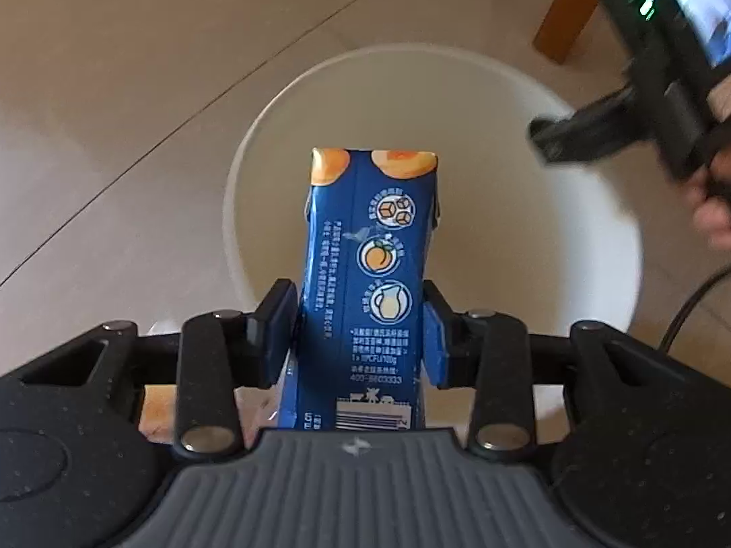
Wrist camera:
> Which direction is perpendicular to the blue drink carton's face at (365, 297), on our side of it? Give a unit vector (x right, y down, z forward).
(-0.02, -0.07, -1.00)
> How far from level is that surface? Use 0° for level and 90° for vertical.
18°
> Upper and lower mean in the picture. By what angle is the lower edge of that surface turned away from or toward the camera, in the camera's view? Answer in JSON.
{"direction": "toward", "degrees": 1}
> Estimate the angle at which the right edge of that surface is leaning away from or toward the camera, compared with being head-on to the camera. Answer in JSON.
{"direction": "toward", "degrees": 1}
